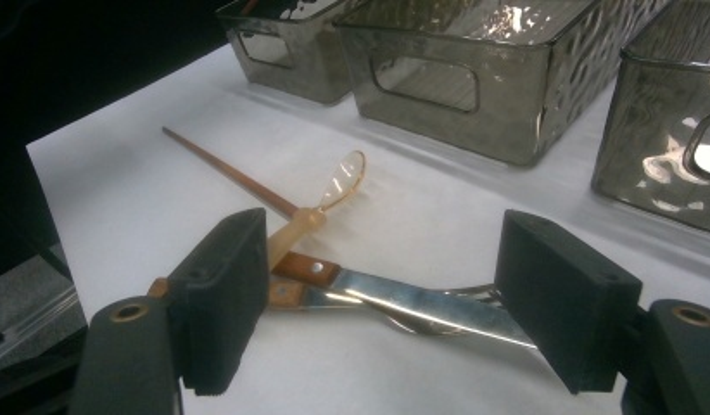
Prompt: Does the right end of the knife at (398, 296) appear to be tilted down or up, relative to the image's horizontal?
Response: down

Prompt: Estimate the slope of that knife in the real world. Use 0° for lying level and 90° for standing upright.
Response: 3°

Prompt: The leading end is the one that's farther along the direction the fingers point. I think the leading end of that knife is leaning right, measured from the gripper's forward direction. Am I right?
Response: nope

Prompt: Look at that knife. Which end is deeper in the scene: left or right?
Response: left

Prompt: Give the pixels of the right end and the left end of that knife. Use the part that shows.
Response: (536, 335) and (276, 262)

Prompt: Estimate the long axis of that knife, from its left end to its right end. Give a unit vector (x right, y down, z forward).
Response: [0.90, 0.17, -0.40]

